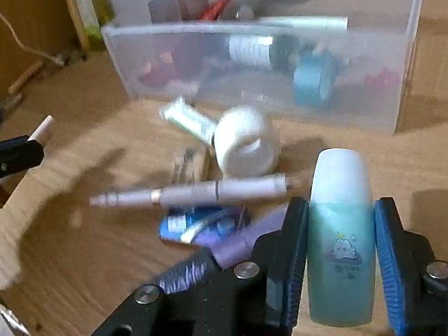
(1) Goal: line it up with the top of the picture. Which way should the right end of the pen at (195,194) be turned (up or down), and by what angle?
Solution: Turn it 4 degrees down
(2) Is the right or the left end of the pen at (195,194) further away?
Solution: The left end
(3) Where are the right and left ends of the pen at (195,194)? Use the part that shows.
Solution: (302,184) and (90,200)
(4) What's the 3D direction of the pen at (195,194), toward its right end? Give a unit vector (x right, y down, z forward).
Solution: (0.96, -0.10, -0.26)
